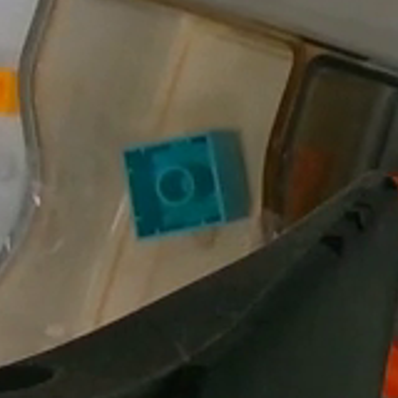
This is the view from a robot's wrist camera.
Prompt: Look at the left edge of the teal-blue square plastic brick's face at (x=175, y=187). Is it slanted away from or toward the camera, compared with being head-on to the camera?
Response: away

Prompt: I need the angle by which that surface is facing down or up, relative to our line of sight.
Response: 2° down

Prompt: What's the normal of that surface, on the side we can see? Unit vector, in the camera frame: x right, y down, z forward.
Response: x=-0.43, y=0.04, z=-0.90

